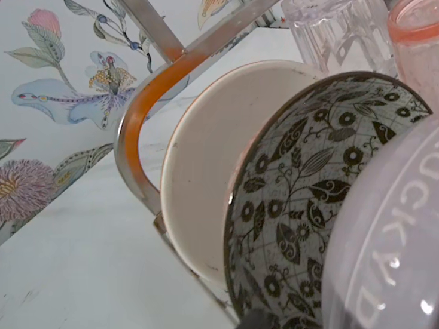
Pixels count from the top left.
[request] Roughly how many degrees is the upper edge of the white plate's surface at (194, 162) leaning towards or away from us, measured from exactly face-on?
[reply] towards by 10°
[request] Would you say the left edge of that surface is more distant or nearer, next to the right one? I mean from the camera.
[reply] nearer
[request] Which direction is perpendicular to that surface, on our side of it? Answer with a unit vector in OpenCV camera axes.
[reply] [0.28, 0.17, -0.94]
